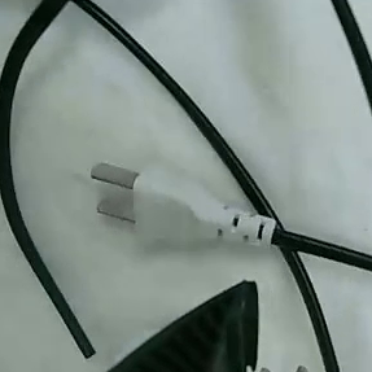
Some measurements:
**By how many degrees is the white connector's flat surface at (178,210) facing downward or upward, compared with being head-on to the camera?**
down by 13°

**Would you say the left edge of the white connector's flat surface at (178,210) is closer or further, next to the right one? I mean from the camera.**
further

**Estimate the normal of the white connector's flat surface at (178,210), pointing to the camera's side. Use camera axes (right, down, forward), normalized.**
x=-0.33, y=0.17, z=-0.93

